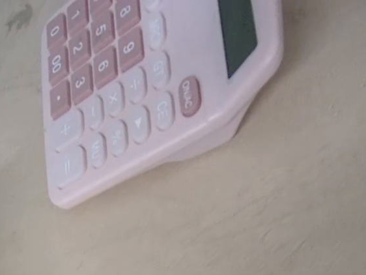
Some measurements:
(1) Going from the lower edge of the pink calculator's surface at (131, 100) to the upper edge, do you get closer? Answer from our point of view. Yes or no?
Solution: No.
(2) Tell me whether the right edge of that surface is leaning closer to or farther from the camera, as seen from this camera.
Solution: Closer.
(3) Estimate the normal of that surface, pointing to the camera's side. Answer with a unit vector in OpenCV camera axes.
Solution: x=-0.49, y=-0.48, z=-0.73
